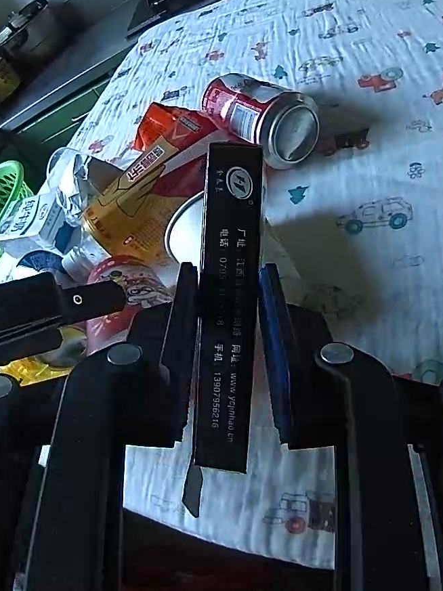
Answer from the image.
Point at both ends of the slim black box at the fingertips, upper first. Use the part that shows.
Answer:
(x=236, y=143) and (x=220, y=471)
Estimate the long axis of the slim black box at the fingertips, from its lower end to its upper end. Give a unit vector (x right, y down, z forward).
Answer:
x=0.05, y=-1.00, z=-0.09
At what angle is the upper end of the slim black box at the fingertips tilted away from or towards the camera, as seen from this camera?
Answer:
Towards the camera by 8 degrees.
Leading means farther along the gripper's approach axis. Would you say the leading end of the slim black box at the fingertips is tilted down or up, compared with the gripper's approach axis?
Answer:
Up.
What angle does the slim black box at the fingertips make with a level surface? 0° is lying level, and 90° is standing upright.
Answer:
30 degrees.
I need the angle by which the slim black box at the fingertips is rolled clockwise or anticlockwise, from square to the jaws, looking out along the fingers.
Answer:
Clockwise by 3 degrees.
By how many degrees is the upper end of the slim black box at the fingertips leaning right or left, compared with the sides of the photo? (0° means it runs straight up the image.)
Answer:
Right by 3 degrees.
